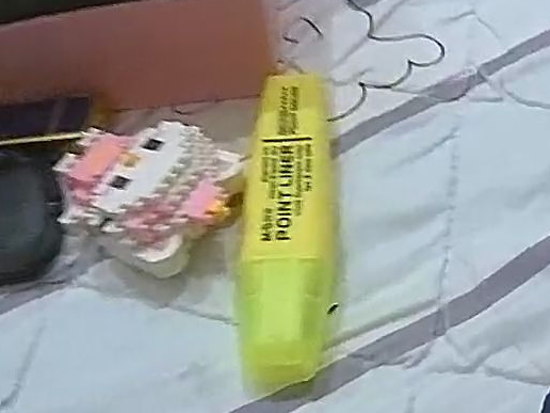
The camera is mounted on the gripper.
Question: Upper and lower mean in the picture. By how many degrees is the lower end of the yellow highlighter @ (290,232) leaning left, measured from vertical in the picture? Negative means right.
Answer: 2

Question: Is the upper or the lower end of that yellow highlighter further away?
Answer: the upper end

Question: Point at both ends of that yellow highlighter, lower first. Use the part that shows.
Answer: (284,390) and (294,74)

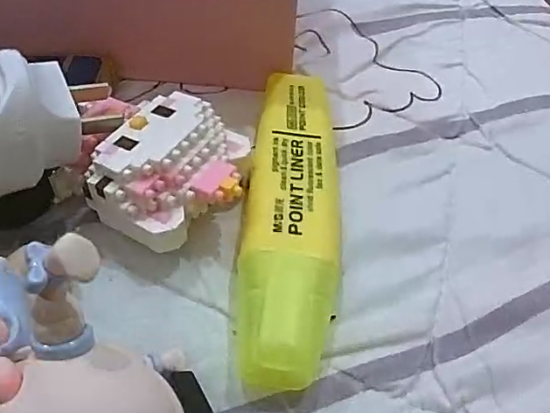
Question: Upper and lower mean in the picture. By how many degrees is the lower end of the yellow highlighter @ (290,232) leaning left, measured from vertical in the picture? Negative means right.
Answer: 4

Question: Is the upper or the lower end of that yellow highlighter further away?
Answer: the upper end

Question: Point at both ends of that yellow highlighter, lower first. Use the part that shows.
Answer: (272,389) and (294,73)

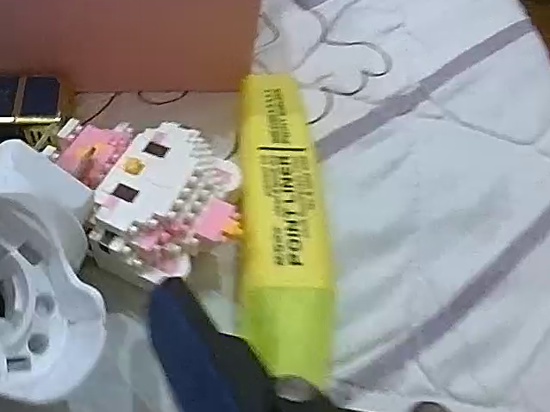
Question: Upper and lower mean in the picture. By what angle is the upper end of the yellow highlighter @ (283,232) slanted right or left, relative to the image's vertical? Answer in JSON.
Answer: {"direction": "left", "degrees": 6}

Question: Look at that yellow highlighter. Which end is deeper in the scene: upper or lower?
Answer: the upper end

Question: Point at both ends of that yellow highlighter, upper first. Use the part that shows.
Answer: (257,73) and (291,392)

